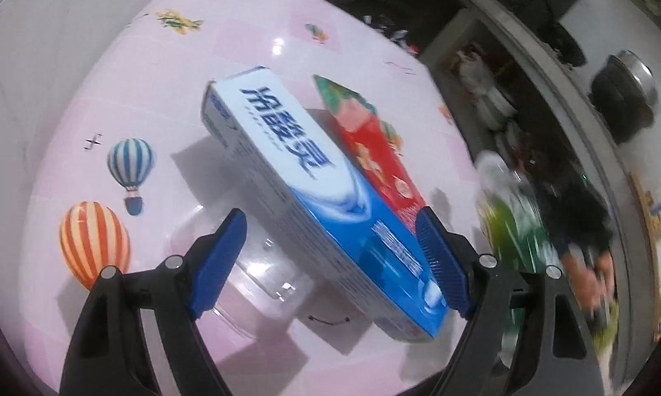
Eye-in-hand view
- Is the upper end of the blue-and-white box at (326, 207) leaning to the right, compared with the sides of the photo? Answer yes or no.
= No.
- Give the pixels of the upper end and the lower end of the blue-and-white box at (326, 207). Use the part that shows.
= (224, 71) and (438, 333)
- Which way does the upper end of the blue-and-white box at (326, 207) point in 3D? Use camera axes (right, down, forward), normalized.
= x=-0.63, y=-0.78, z=0.01
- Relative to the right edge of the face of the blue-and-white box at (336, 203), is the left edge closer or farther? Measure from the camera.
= Closer.
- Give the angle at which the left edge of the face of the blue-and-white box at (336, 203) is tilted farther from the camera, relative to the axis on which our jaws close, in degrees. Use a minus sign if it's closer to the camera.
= -28
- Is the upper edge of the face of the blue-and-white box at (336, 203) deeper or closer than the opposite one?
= Deeper.
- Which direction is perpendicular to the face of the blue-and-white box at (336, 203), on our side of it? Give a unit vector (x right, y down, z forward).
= x=0.48, y=-0.40, z=-0.78
